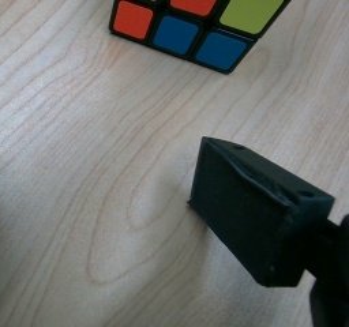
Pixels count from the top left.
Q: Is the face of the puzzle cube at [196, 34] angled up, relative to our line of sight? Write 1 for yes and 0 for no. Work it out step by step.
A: Normal (right, down, forward): [-0.23, 0.83, -0.51]
Result: 0
